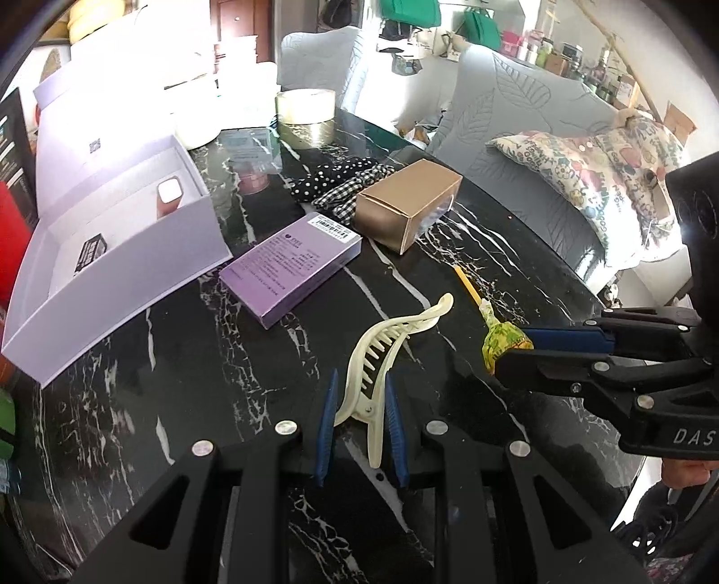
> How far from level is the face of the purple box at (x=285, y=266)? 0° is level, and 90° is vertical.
1°
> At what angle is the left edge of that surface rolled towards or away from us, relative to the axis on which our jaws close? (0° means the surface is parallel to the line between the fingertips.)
3° towards us
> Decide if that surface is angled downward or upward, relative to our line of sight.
upward
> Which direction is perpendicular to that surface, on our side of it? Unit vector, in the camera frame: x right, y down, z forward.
x=0.07, y=-0.61, z=-0.79
